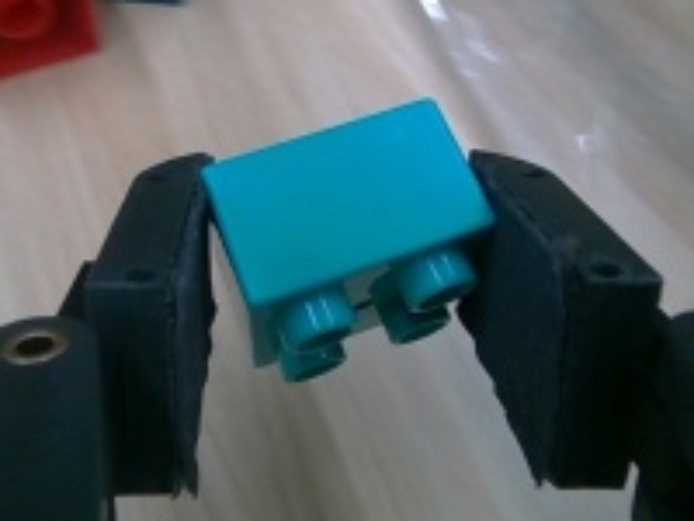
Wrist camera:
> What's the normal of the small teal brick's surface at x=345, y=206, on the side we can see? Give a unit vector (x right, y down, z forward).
[0.10, -0.35, -0.93]
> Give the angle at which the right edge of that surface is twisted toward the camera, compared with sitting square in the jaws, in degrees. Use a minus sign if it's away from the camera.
-1
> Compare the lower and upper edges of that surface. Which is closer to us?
Lower
